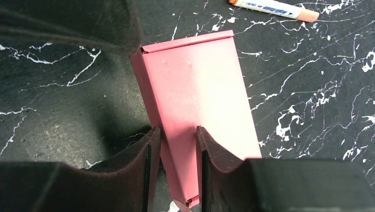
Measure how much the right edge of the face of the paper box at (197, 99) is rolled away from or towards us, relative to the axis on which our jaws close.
away from us by 20°
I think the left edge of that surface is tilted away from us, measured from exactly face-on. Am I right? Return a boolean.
false
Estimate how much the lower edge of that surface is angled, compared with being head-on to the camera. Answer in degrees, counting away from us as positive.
-3
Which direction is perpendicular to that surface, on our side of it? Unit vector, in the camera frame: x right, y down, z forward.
[0.35, -0.01, -0.94]
